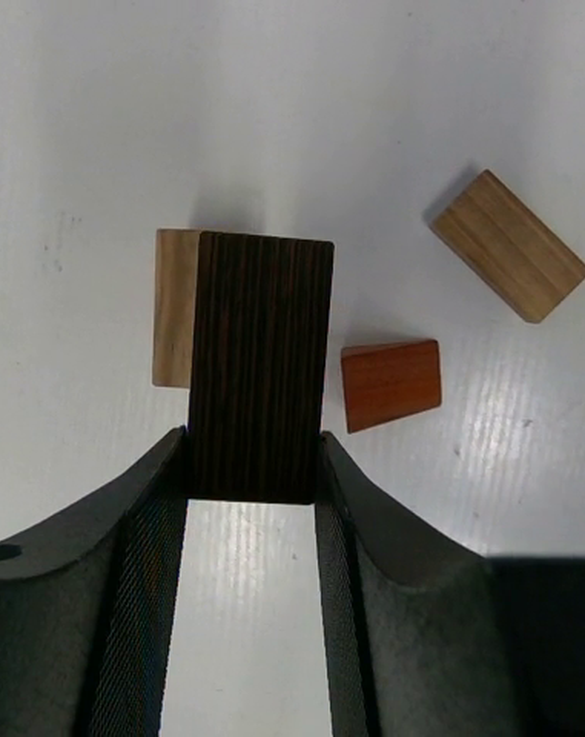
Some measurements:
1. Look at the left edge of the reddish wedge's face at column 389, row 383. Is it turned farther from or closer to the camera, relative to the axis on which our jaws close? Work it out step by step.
Normal (right, down, forward): (0.63, 0.00, -0.78)
Line between the fingertips: (1.00, 0.01, 0.02)
Result: closer to the camera
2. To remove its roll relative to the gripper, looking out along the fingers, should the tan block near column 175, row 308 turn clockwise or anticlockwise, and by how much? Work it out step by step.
Ends: upper column 180, row 228; lower column 170, row 387
Axis, lower to upper (right, down, forward): (0.09, -0.99, -0.12)
Fingers: (0.00, -0.77, 0.64)
Result: turn it anticlockwise by 6°
